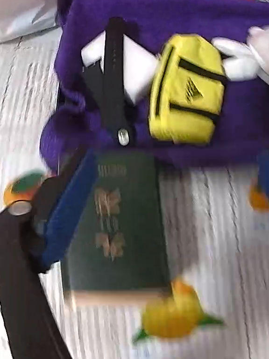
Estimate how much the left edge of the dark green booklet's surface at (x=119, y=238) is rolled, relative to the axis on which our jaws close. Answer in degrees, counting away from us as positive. -8
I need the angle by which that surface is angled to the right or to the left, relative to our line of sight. 3 degrees to the left
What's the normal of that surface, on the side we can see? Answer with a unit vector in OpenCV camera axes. [0.01, -0.22, -0.97]
